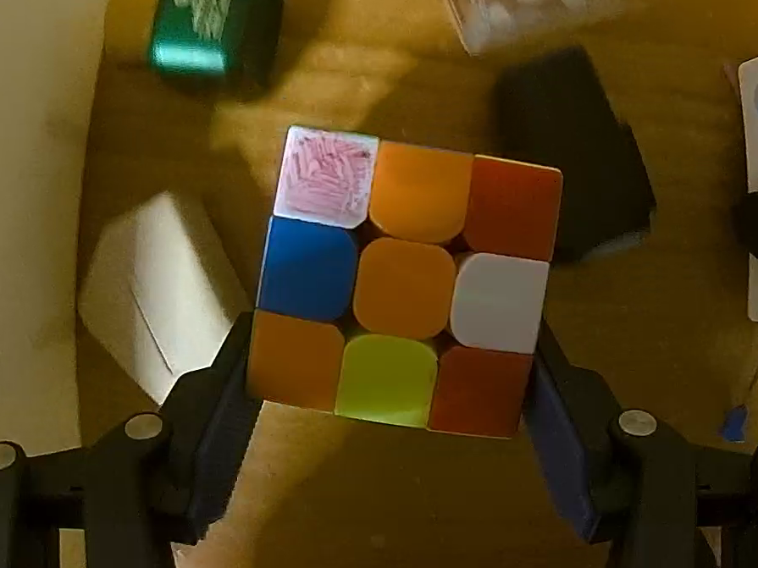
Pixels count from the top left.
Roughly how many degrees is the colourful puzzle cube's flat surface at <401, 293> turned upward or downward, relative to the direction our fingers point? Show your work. Normal (right, down, forward): x=-0.03, y=0.10, z=-0.99
Fingers: x=0.00, y=-0.43, z=0.90
Result: up by 20°
